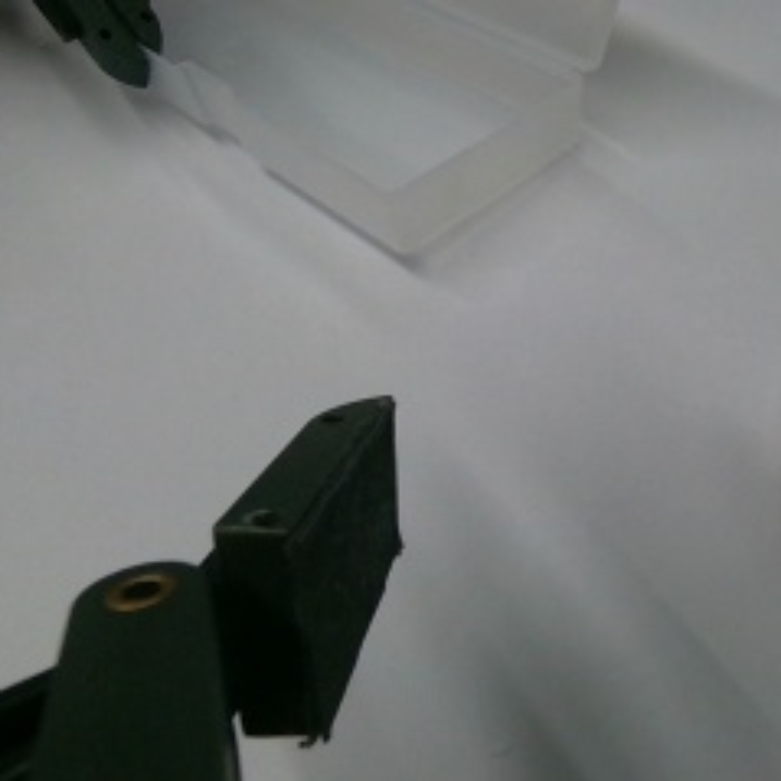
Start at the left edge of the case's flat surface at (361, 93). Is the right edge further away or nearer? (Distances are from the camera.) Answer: nearer
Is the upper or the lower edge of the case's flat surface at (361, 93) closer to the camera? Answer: lower
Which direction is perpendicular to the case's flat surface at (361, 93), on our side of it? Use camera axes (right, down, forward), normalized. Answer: x=-0.23, y=-0.58, z=-0.78
